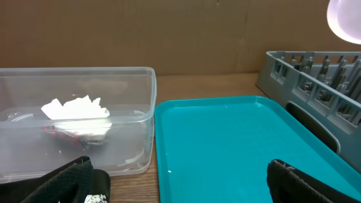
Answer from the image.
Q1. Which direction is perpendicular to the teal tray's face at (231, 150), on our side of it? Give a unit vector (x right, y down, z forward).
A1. [0.03, -0.85, -0.52]

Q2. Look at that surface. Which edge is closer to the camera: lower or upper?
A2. lower

